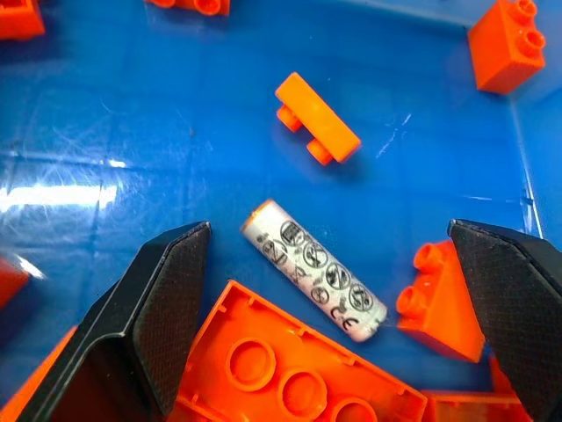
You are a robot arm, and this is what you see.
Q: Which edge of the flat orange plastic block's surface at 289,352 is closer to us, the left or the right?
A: left
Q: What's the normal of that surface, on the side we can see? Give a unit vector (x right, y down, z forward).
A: (0.20, -0.34, -0.92)
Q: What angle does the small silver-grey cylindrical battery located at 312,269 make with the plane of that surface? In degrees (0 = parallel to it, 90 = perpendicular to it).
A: 1 deg
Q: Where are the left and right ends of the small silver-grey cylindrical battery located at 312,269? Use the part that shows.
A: 251,214 and 379,328
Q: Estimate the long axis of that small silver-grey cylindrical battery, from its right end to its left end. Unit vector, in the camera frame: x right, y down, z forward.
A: (-0.75, -0.66, 0.06)
